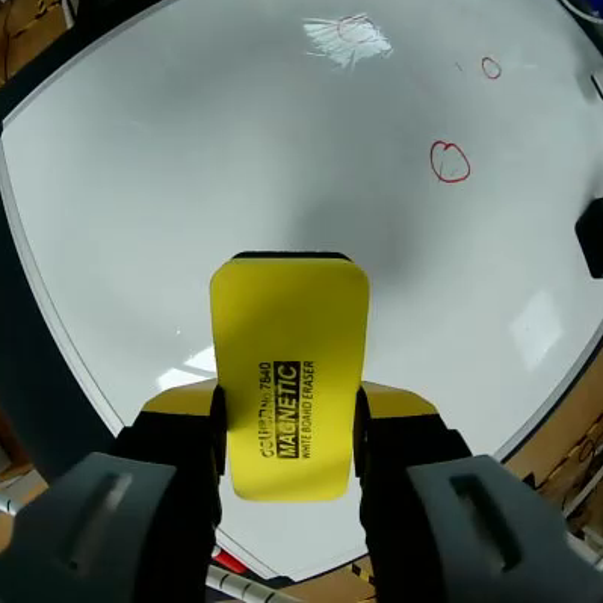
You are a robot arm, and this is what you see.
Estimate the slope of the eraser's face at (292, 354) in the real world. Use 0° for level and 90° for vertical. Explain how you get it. Normal (right, down, forward): x=0.04, y=0.18, z=-0.98
Up: x=0.07, y=0.07, z=-1.00
Result: 7°
